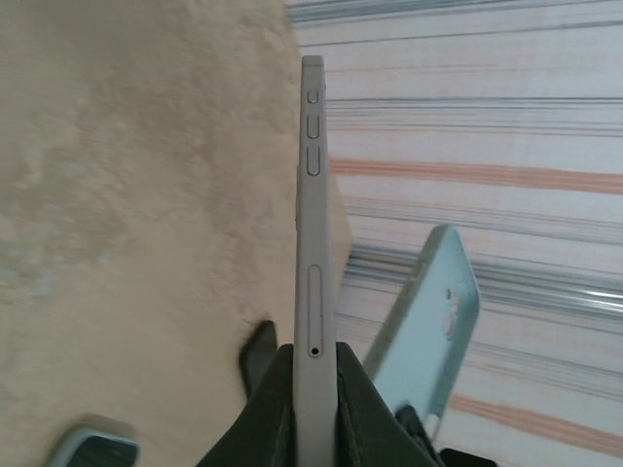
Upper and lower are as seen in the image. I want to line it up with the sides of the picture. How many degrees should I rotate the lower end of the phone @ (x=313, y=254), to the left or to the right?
0 deg
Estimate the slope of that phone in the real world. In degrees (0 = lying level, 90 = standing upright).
17 deg
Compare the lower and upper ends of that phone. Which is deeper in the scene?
the upper end
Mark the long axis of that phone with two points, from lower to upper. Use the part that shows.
(x=315, y=466) and (x=312, y=55)
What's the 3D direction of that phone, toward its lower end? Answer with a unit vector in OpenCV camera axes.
x=0.00, y=0.86, z=-0.52
